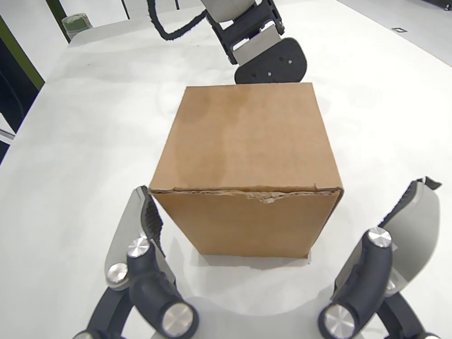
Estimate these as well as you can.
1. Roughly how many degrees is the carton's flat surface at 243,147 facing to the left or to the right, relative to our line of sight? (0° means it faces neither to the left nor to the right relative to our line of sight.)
left by 9°
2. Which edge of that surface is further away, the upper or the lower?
upper
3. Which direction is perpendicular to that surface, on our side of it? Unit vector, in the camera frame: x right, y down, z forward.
(-0.18, -0.61, -0.77)
